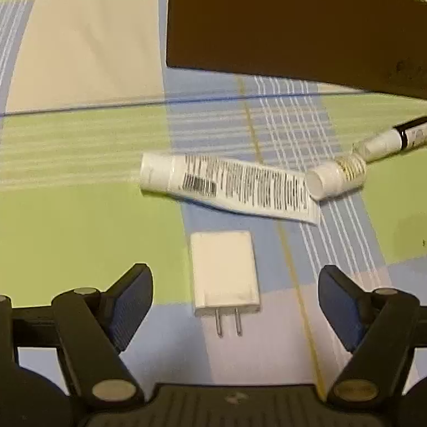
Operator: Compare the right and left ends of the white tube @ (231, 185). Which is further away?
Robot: the right end
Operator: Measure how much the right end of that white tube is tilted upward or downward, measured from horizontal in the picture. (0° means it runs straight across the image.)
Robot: downward by 10 degrees
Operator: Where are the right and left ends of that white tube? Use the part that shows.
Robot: (322, 202) and (140, 168)
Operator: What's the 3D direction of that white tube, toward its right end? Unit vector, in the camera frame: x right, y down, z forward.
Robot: (0.96, 0.16, 0.24)
